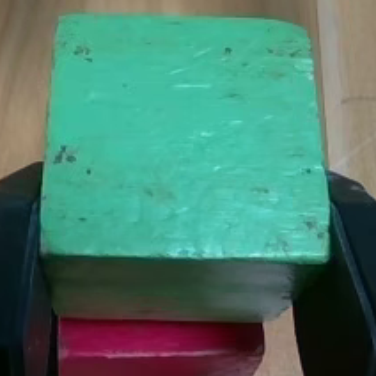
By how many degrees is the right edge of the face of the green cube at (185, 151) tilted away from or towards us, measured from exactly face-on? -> Away from us by 7°
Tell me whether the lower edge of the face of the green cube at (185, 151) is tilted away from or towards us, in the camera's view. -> Towards us
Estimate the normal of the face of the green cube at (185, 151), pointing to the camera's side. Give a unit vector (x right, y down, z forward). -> [0.11, -0.41, -0.90]
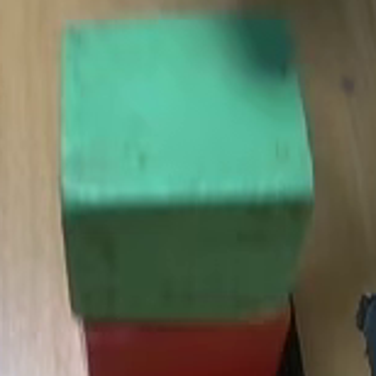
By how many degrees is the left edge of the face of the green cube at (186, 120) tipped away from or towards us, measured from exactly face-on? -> Towards us by 5°
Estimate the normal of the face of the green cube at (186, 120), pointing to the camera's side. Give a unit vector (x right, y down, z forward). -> [0.07, -0.61, -0.79]
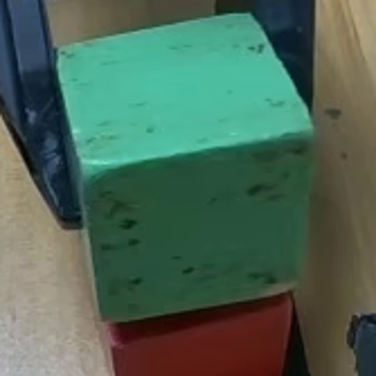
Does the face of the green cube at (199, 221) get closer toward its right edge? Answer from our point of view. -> No
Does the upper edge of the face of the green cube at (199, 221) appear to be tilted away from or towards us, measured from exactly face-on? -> Towards us
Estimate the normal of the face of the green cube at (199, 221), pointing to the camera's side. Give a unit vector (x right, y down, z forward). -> [0.20, 0.67, -0.72]
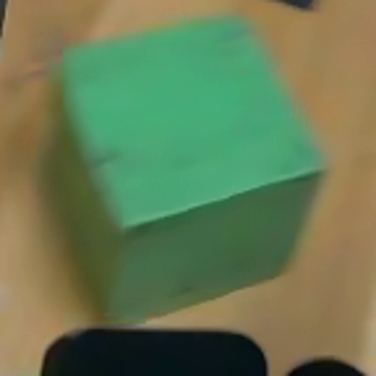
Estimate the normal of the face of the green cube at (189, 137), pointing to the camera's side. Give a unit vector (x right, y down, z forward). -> [0.11, -0.52, -0.85]
